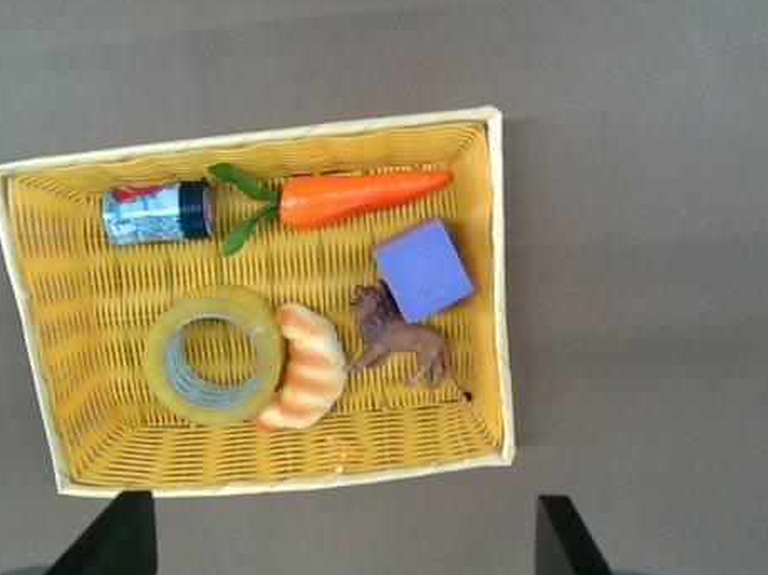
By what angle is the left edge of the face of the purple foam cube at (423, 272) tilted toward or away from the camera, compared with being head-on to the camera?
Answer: 6° away
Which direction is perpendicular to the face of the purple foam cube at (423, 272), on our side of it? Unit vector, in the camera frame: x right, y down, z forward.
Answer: (-0.16, 0.14, -0.98)
